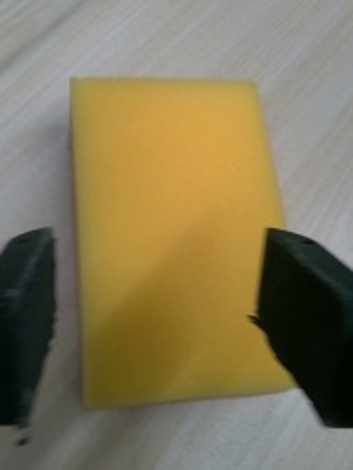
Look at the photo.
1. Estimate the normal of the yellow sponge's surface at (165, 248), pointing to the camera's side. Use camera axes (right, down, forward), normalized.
[0.26, -0.29, -0.92]
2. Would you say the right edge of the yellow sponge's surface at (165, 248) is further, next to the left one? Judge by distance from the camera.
Yes.
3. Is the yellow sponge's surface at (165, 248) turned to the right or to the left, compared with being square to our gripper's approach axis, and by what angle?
10 degrees right.
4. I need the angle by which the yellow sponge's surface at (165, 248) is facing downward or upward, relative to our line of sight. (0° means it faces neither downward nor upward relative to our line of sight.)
16 degrees up.
